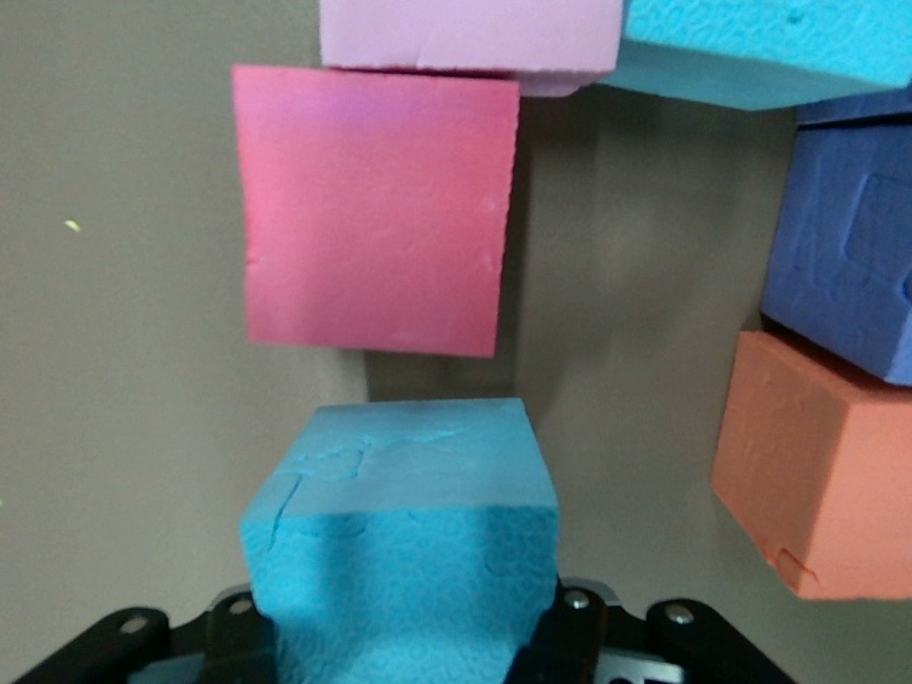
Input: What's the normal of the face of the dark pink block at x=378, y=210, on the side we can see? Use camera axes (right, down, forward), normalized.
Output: (0.00, 0.33, -0.94)
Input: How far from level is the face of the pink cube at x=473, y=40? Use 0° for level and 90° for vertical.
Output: 1°
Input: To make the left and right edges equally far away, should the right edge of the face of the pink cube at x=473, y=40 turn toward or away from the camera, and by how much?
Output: turn it toward the camera by 2°
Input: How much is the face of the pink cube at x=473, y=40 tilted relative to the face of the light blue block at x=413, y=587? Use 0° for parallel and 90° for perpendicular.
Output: 9°
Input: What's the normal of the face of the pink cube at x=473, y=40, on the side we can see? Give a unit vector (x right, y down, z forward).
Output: (0.00, 0.34, -0.94)
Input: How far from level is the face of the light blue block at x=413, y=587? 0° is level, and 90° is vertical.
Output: 9°
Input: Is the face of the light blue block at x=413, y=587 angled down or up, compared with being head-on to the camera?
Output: down
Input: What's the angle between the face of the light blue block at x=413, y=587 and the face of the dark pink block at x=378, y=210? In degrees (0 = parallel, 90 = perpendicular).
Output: 9°
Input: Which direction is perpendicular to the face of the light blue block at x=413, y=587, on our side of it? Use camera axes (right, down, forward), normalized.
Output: (0.04, 0.18, -0.98)
